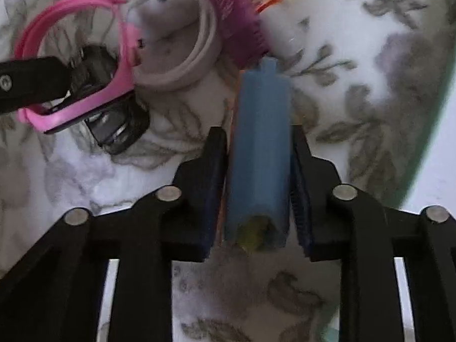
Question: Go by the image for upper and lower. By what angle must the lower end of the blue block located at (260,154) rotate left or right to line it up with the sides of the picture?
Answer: Turn it 4 degrees right

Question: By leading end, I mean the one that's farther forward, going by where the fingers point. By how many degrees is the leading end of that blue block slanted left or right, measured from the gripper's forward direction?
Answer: 6 degrees right

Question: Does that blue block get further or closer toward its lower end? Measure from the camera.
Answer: Closer

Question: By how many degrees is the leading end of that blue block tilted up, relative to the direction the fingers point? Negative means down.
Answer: 33

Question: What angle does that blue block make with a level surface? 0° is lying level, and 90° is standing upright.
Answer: 19 degrees

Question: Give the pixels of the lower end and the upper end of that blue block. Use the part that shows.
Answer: (252,250) and (267,57)

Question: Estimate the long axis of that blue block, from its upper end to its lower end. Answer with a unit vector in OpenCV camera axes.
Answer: [-0.12, 0.93, -0.35]

